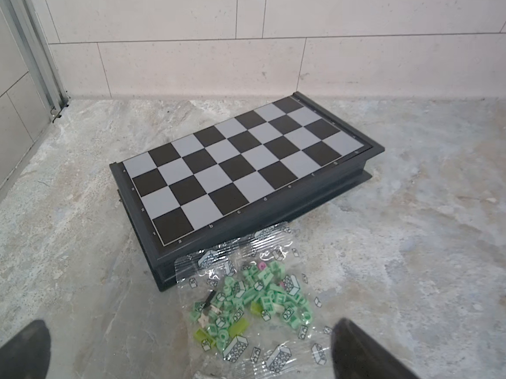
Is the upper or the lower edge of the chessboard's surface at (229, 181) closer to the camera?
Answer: Lower
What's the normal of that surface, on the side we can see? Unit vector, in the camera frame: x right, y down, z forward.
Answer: [0.09, -0.67, -0.74]
